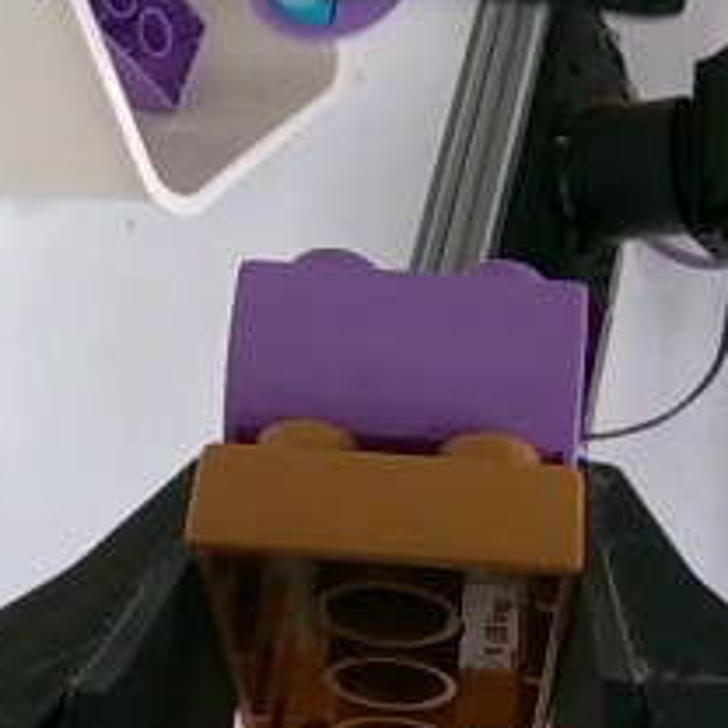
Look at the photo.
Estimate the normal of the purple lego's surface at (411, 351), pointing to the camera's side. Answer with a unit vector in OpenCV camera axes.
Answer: [-0.06, -0.20, -0.98]
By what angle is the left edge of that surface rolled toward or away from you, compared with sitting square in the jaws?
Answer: 1° away from me.
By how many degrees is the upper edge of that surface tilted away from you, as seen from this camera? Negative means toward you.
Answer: 12
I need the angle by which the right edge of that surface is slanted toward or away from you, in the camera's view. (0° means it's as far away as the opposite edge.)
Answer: 1° toward me.
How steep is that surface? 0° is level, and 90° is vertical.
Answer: 61°.
